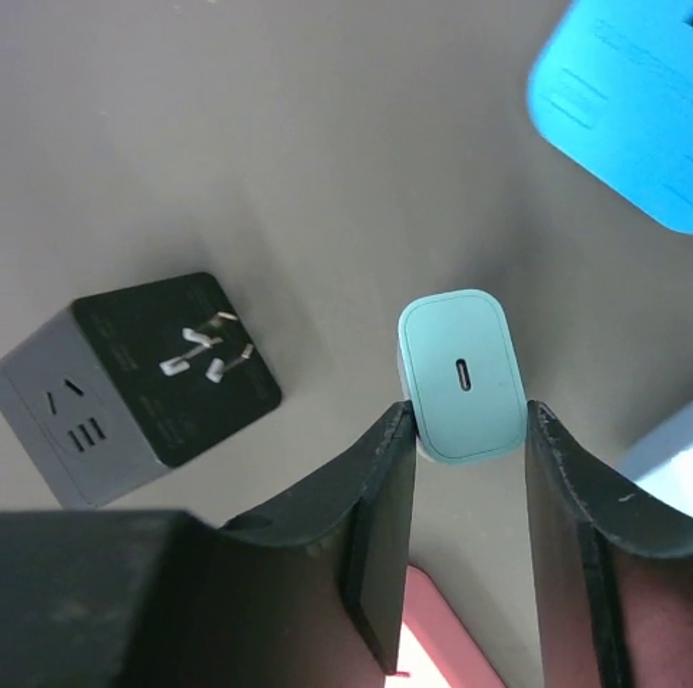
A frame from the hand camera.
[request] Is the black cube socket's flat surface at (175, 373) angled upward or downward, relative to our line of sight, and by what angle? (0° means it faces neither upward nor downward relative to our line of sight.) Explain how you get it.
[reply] Normal (right, down, forward): x=0.69, y=-0.36, z=-0.63
Result: 22° up
